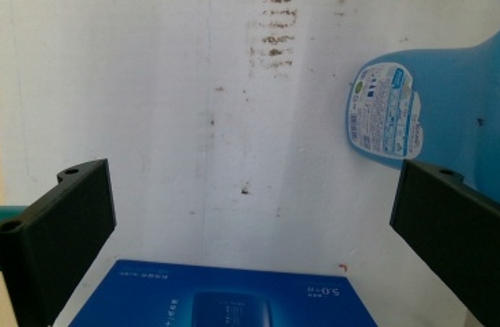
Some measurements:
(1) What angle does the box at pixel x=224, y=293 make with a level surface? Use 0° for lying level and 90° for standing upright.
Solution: 4 degrees.
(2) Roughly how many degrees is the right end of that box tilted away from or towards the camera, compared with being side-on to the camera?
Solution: 6 degrees away.
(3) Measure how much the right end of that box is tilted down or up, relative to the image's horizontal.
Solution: 2 degrees down.
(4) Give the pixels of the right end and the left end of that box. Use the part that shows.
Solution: x=371, y=299 and x=79, y=287
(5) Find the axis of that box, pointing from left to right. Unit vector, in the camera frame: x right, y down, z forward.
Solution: [0.99, 0.07, 0.15]
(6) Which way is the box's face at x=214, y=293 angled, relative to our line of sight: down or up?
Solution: Up.
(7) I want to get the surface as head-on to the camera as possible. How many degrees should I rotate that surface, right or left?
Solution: Turn it 7 degrees left.
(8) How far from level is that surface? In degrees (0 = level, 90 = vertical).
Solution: 89 degrees.
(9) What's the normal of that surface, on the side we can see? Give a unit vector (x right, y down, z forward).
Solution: [0.10, -0.98, -0.18]
